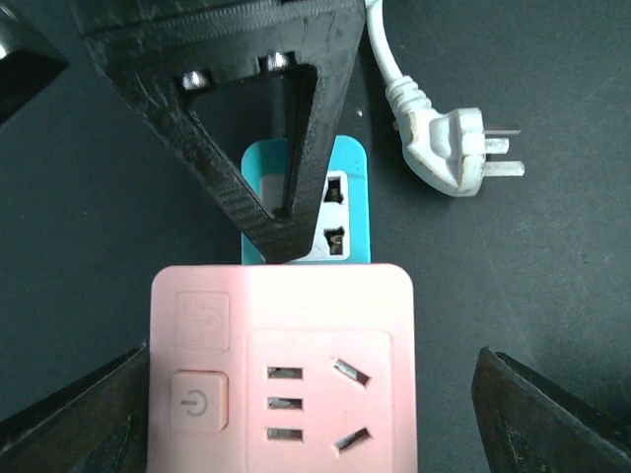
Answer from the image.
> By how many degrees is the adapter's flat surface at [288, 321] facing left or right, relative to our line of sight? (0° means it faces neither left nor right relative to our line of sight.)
11° left.
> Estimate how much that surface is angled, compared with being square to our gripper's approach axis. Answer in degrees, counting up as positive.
32
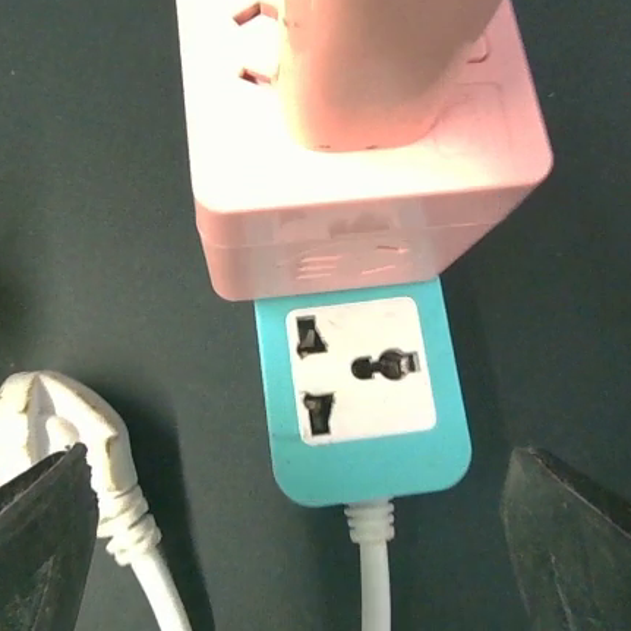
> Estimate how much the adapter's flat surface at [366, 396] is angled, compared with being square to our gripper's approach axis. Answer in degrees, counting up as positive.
40
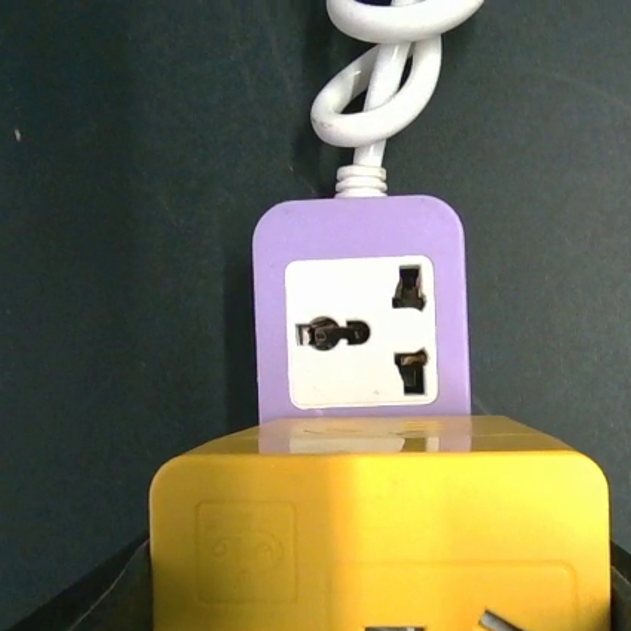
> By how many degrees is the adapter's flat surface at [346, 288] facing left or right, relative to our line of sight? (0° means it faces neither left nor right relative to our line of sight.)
6° left.
